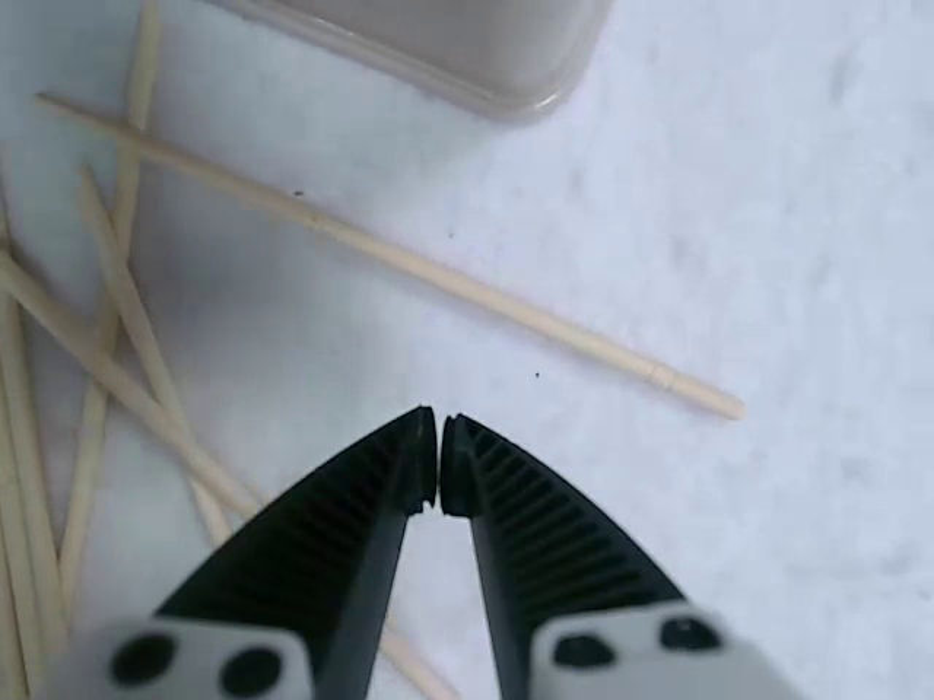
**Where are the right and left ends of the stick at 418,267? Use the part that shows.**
744,412 and 37,97

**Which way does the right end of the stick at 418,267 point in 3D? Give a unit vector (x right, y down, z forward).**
(0.91, 0.41, -0.04)

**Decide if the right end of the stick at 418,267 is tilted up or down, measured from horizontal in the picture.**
down

